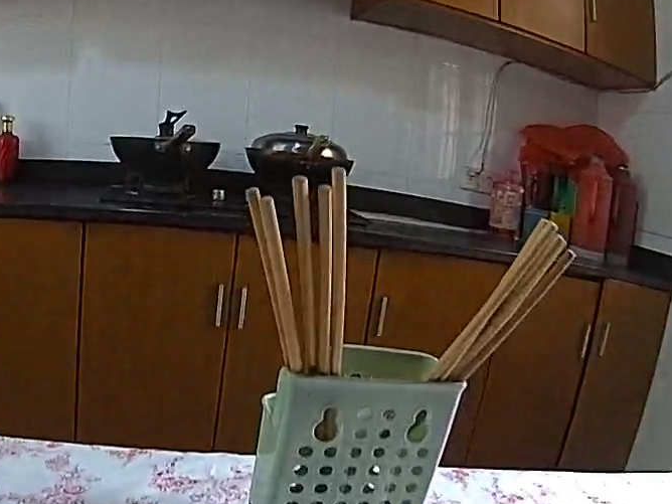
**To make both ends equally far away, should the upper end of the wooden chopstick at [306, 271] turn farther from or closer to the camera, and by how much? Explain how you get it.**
Ends: upper [300, 175]; lower [309, 368]
Axis, lower to upper (right, down, forward): x=0.00, y=-0.78, z=-0.62
Result: Turn it farther from the camera by 41 deg

